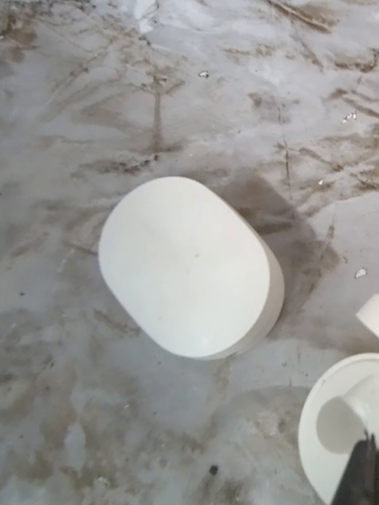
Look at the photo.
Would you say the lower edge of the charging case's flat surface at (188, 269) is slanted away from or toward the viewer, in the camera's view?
toward the viewer
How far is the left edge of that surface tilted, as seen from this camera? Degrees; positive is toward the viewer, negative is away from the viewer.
-26
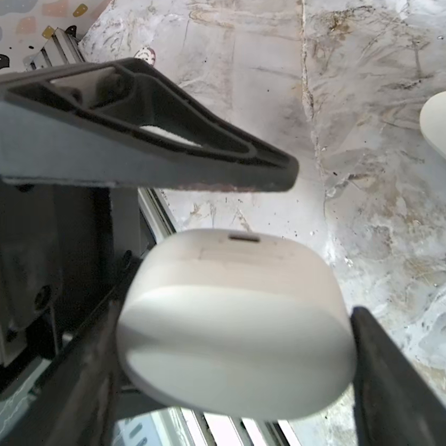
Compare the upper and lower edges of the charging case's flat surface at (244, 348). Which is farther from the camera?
the lower edge
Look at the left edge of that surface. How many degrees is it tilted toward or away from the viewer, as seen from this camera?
away from the viewer by 5 degrees
